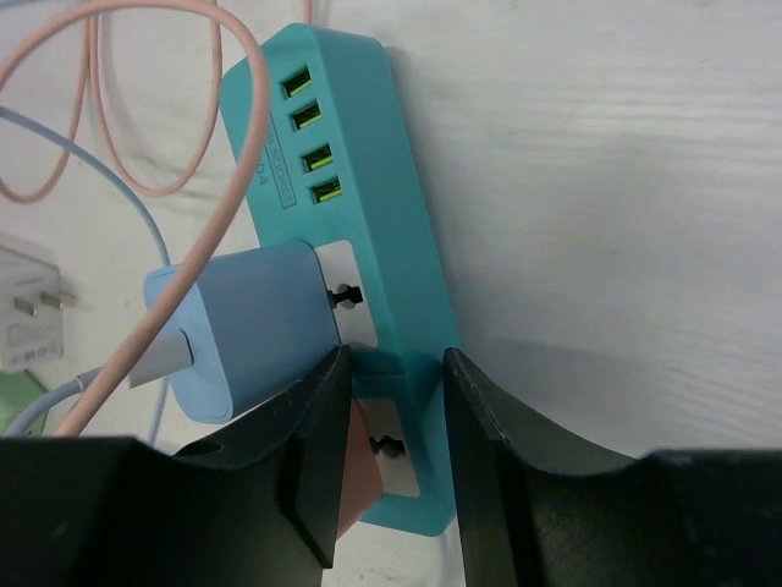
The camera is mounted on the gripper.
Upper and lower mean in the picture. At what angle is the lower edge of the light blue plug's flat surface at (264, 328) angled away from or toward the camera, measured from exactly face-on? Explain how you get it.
Normal (right, down, forward): x=0.80, y=-0.18, z=-0.57
Result: toward by 10 degrees
